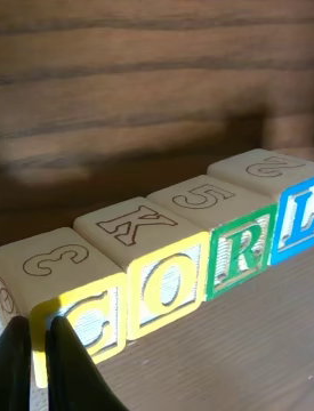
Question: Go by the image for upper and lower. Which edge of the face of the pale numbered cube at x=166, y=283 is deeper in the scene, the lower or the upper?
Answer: The lower edge

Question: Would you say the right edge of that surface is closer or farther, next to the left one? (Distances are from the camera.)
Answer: Farther

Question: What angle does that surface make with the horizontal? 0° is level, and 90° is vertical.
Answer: 4°

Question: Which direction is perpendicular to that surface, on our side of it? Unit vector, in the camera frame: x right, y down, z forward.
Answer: (0.67, 0.29, -0.69)

